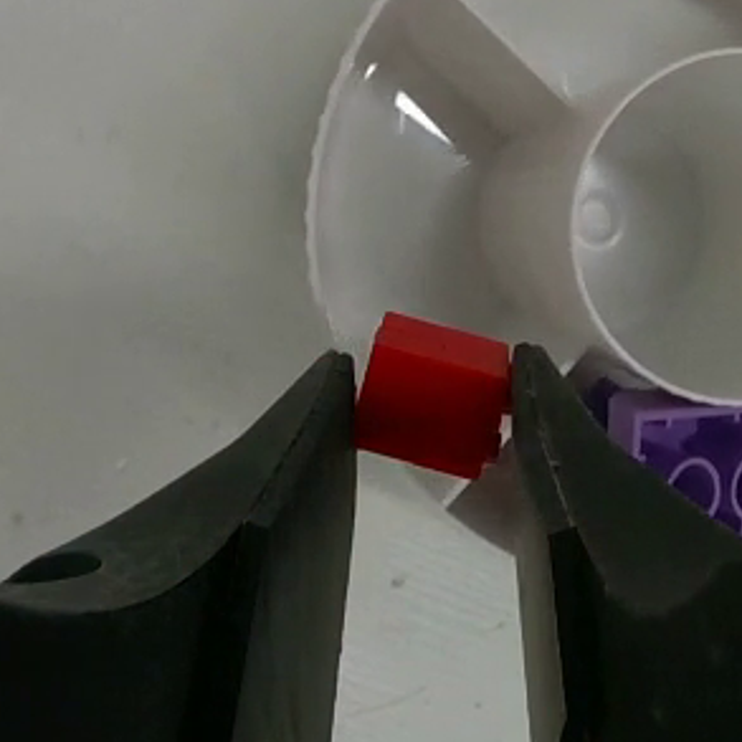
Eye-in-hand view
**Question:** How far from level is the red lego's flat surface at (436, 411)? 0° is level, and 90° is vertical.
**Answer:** 13°

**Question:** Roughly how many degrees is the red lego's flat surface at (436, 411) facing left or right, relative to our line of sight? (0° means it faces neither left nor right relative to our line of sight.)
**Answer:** left by 3°

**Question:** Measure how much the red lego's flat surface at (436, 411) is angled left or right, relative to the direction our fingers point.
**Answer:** left by 1°

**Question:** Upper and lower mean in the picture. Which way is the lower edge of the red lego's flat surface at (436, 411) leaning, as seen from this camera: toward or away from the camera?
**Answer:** away from the camera

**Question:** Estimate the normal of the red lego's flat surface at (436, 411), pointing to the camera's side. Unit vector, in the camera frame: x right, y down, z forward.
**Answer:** x=-0.12, y=0.29, z=-0.95

